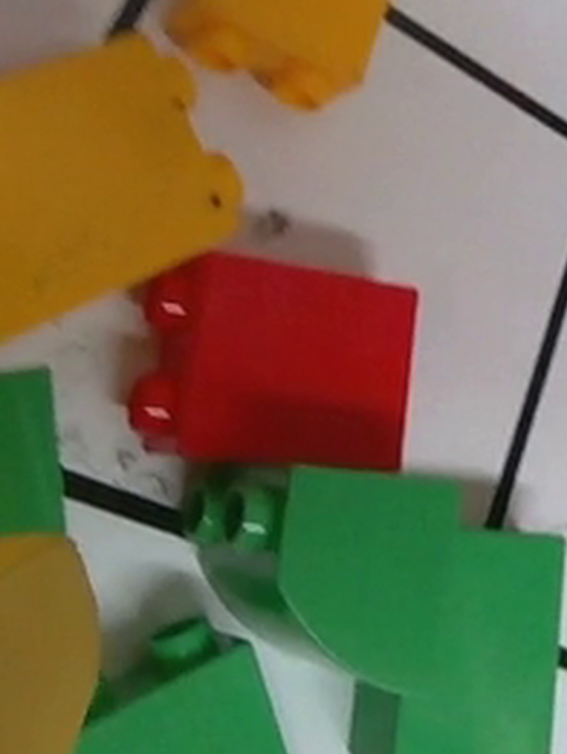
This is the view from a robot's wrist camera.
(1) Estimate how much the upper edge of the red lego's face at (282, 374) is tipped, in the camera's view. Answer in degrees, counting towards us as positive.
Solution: -3
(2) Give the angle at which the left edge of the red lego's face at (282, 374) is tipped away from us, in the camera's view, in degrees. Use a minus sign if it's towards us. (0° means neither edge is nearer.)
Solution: -23
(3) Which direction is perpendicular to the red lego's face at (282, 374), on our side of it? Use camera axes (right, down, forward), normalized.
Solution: x=0.39, y=-0.04, z=-0.92
